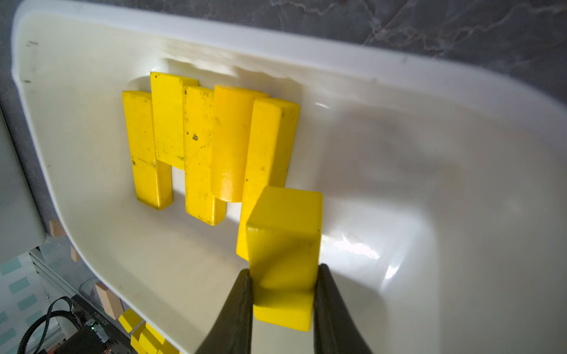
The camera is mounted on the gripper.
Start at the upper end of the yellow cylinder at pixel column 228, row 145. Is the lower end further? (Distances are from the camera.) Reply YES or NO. YES
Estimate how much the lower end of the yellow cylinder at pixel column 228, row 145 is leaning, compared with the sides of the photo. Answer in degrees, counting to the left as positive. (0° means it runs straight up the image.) 6
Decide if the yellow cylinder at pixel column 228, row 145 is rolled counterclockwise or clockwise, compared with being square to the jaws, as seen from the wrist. CW
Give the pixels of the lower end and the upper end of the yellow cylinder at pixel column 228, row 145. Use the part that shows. column 223, row 201 and column 234, row 86
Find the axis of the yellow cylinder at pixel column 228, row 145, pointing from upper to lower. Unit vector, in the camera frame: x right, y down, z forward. (-0.21, 0.88, 0.42)
